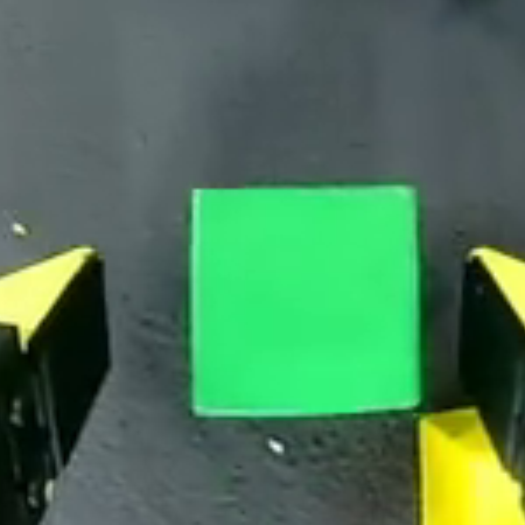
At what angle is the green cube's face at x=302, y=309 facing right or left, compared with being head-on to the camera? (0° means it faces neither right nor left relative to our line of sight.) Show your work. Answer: Normal (right, down, forward): [0.00, 0.02, -1.00]
Result: 3° right
